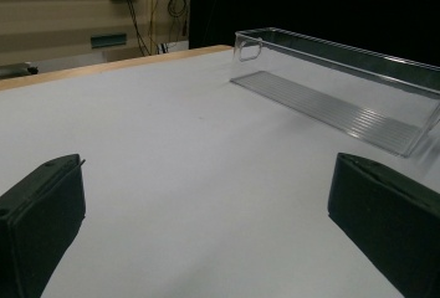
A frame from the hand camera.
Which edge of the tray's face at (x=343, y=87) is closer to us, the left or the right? right
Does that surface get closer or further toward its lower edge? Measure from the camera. further
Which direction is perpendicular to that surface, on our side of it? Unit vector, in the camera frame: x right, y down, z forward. (-0.61, 0.38, -0.70)
